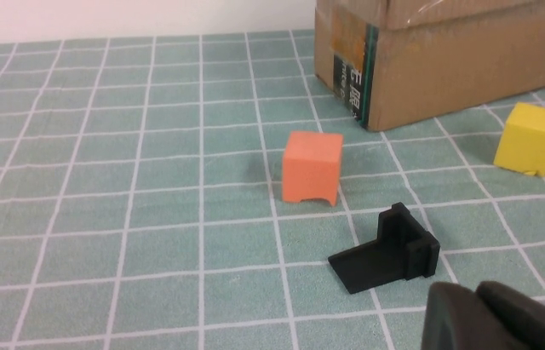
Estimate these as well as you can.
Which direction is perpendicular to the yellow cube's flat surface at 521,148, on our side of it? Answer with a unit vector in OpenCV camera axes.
[-0.56, 0.52, -0.65]
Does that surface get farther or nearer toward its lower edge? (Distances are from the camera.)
Farther.
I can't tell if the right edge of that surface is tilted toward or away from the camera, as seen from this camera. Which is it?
Toward.
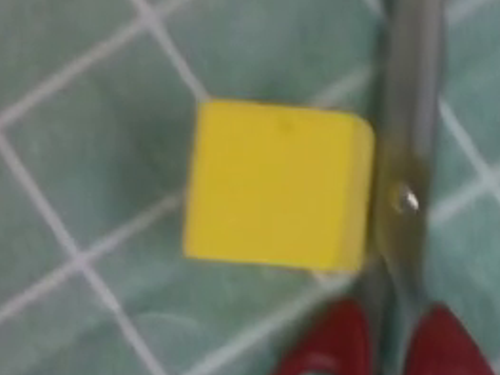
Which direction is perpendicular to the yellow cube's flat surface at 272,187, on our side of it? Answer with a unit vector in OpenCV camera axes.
[-0.26, -0.09, -0.96]
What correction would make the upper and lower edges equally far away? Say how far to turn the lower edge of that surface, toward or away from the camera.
Turn it 5 degrees away from the camera.
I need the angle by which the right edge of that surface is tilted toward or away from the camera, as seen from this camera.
14 degrees toward.
